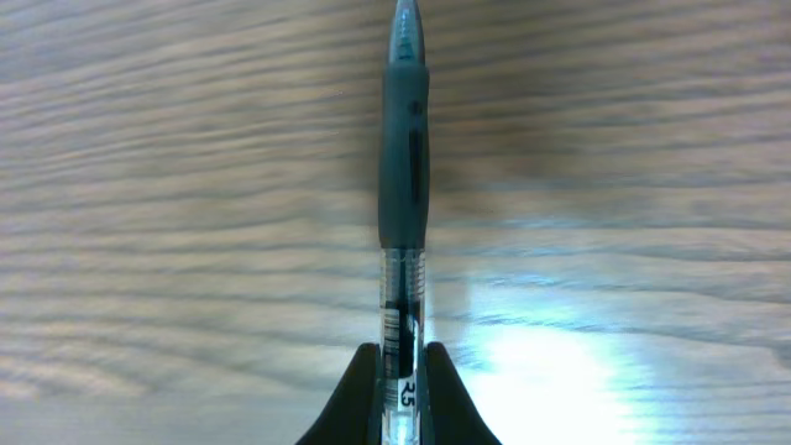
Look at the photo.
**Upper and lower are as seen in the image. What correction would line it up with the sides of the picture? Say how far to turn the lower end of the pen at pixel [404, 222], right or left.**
turn it 1° right

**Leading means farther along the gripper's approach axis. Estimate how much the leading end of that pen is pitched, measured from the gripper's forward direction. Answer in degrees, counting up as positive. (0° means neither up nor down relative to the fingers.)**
63

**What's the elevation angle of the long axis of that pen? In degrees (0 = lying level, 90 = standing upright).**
10°

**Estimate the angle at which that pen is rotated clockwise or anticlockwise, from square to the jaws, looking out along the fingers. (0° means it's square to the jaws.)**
1° clockwise

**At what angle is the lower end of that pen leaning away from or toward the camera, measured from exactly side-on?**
1° toward

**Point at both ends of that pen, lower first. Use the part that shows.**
[398, 444] and [409, 0]

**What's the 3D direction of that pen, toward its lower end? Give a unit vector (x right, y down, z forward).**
(-0.02, 1.00, -0.02)

